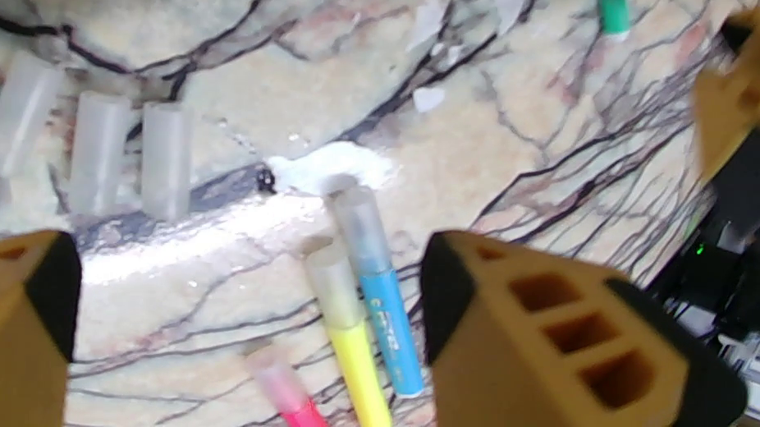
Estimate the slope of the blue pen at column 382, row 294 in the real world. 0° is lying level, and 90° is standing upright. 2 degrees.
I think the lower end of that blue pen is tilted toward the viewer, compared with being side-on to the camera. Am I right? No.
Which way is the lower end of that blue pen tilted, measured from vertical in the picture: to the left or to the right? Right.
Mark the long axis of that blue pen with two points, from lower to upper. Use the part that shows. column 412, row 396 and column 350, row 188
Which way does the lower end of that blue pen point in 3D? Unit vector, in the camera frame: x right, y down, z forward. (0.24, 0.80, 0.55)
